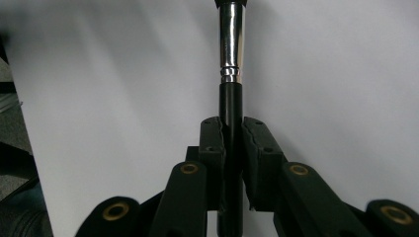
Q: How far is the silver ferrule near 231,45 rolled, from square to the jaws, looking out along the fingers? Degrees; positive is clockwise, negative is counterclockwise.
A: 3
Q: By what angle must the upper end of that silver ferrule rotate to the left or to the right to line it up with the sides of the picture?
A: turn it to the left by 3 degrees
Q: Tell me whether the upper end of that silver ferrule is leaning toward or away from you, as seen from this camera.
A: away from me
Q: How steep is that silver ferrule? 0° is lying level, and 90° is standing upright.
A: 11 degrees
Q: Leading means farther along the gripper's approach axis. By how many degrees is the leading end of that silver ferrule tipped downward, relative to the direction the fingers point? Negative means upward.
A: -67
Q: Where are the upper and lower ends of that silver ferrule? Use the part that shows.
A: 233,3 and 229,82
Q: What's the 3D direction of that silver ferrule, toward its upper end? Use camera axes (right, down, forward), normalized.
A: x=0.06, y=-0.99, z=0.09
